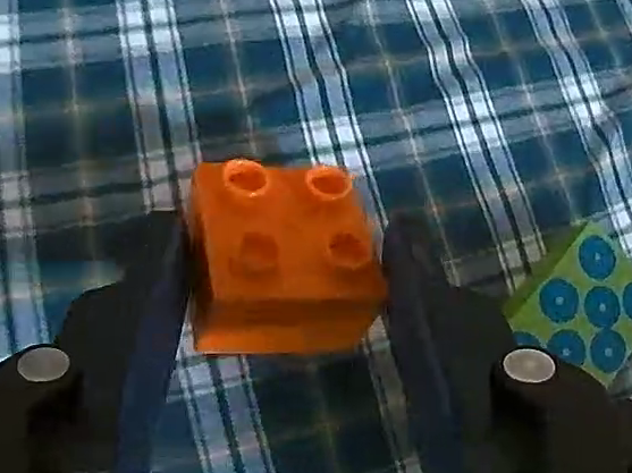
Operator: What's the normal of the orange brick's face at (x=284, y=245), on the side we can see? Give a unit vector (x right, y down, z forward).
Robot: x=0.15, y=-0.49, z=-0.86
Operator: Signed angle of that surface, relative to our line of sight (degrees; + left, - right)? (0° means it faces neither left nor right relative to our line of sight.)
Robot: -7
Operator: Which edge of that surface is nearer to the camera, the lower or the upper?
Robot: Lower.
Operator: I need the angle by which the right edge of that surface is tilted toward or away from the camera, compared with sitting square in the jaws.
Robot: 6° away.
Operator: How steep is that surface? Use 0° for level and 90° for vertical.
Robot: 14°.
